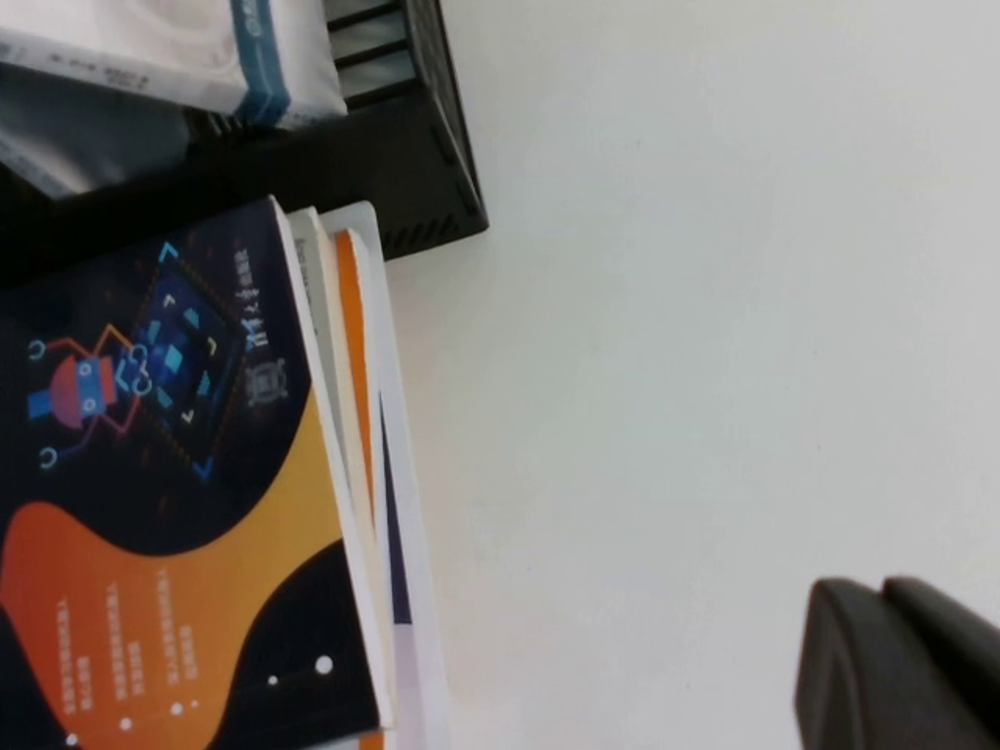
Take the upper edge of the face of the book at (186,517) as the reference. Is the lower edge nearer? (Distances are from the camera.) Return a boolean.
True
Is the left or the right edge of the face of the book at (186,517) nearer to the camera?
The right edge.
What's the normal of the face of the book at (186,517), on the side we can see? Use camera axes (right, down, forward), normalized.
(-0.19, -0.34, -0.92)
